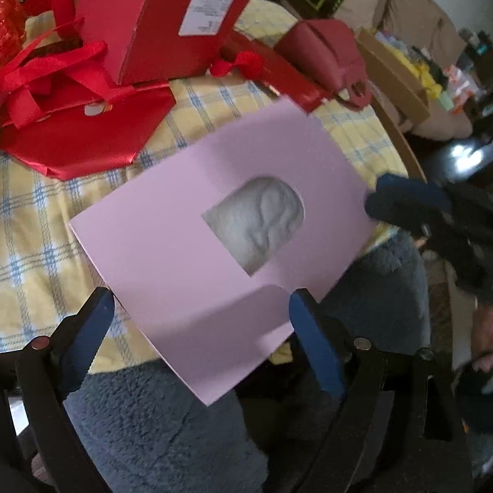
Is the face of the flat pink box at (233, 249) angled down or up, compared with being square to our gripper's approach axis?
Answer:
up
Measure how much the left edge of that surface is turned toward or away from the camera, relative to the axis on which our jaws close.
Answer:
9° toward the camera
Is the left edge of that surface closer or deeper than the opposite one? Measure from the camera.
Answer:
closer
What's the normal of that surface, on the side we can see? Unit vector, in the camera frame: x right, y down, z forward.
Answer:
(0.33, -0.22, -0.92)
